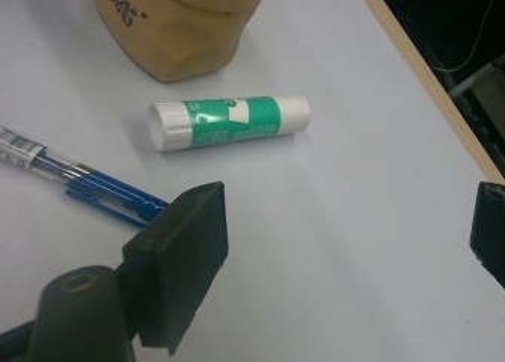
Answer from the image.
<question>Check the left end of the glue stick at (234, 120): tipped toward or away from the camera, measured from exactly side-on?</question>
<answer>toward the camera</answer>
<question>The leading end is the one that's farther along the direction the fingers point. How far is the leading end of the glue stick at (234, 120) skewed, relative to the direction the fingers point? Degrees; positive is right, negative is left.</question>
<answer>47</answer>
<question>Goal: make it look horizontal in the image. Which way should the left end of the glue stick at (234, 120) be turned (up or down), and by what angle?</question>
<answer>turn it up by 6 degrees</answer>
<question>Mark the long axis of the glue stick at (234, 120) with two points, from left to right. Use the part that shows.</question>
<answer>(150, 129) and (310, 112)</answer>
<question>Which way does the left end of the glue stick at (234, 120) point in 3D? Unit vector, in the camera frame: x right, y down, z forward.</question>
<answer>(-0.85, 0.21, -0.49)</answer>
